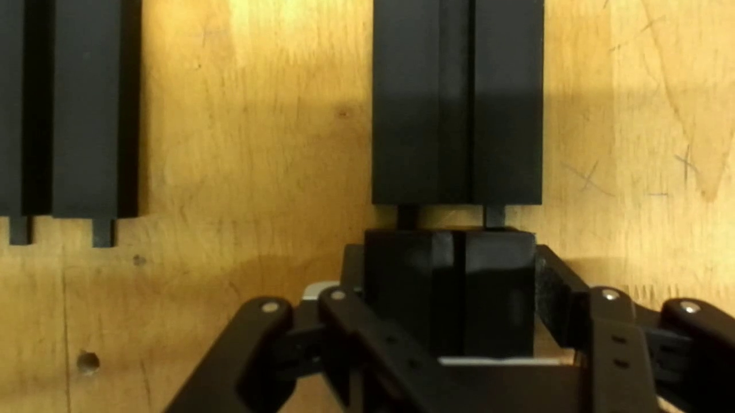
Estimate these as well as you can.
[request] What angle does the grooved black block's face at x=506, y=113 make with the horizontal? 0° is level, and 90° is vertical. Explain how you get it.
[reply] Normal (right, down, forward): x=-0.04, y=0.00, z=-1.00
Up: x=-0.04, y=0.01, z=-1.00
Result: 1 degree
